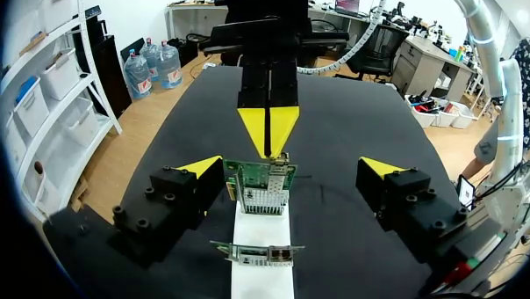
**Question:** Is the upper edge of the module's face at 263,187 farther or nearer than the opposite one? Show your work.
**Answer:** Normal (right, down, forward): [-0.07, 0.75, -0.65]
Result: nearer

